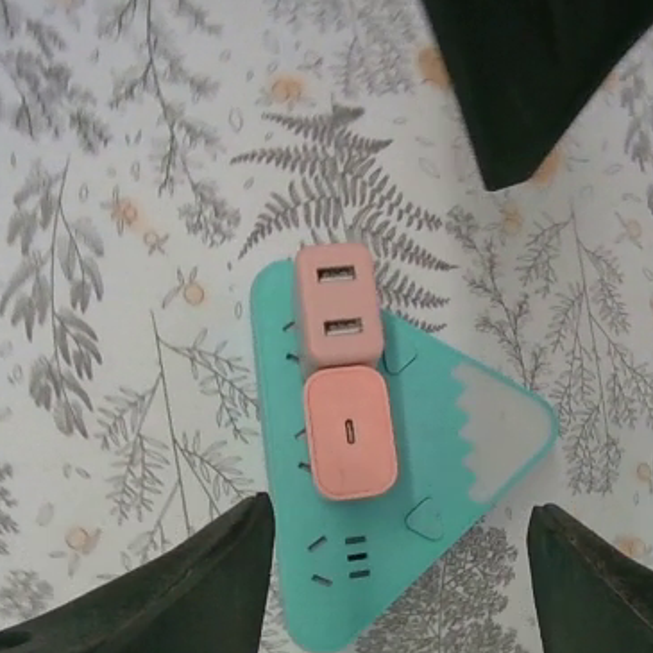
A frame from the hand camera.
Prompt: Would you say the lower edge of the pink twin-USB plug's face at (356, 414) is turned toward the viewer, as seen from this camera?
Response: Yes.

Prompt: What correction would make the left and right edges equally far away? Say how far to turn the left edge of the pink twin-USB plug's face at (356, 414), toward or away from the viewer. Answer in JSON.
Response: {"turn": "away", "degrees": 6}

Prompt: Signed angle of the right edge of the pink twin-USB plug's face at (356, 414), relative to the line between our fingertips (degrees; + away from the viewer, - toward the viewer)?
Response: 10

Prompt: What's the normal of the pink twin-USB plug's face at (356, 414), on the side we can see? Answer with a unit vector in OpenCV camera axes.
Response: (0.06, -0.27, -0.96)

